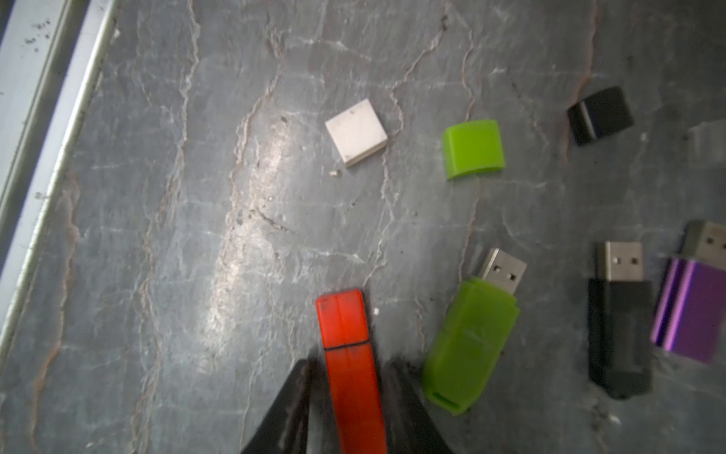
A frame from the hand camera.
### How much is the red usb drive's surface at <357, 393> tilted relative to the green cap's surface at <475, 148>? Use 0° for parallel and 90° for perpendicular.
4°

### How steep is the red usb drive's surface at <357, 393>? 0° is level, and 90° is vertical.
5°

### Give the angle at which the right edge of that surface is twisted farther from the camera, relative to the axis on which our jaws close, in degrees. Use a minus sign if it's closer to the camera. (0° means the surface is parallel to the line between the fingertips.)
-3

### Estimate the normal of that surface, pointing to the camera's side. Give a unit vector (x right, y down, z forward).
x=-0.01, y=-0.09, z=-1.00

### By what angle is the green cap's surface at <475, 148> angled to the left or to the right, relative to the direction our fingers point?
2° to the left

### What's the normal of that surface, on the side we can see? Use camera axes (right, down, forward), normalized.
x=0.01, y=-0.03, z=-1.00

